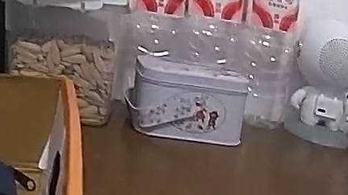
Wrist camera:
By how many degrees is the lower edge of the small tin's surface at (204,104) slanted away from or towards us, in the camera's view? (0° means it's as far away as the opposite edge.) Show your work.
Normal (right, down, forward): (0.22, 0.19, -0.95)
Result: 12° away
